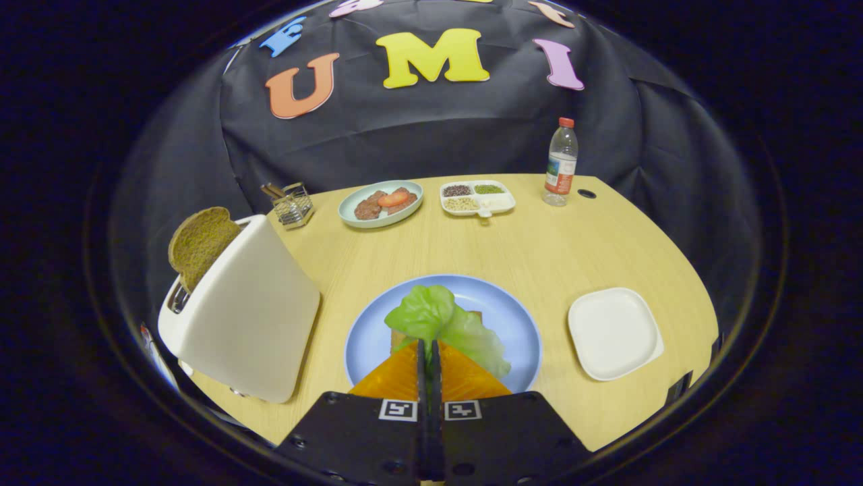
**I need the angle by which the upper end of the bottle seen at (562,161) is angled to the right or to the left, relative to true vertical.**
0°

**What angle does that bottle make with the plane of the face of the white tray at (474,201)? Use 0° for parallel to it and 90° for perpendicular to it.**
81°

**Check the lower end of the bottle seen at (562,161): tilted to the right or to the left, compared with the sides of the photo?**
left

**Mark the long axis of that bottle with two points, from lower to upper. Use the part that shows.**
(553,205) and (566,118)

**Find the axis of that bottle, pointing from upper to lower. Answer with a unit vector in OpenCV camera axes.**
(0.03, 0.82, 0.57)

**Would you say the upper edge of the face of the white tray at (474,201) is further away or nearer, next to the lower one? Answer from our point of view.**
further away

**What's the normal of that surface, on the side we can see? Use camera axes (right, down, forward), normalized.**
(-0.11, -0.74, -0.66)

